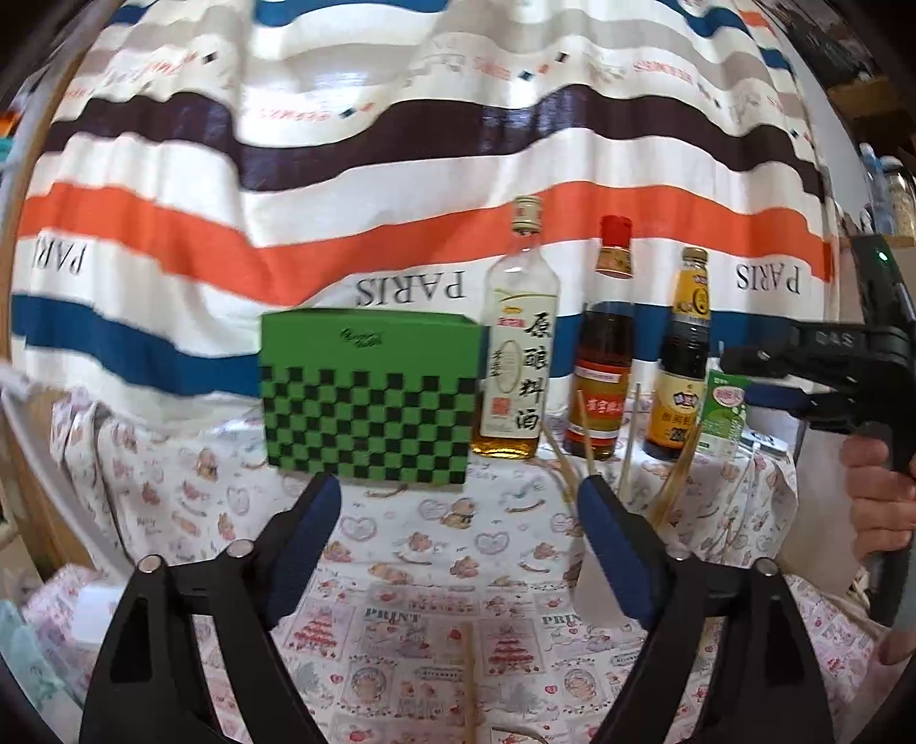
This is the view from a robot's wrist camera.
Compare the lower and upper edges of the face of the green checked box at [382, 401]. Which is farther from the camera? the lower edge
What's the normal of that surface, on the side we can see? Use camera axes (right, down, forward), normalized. (0.08, 0.22, -0.97)
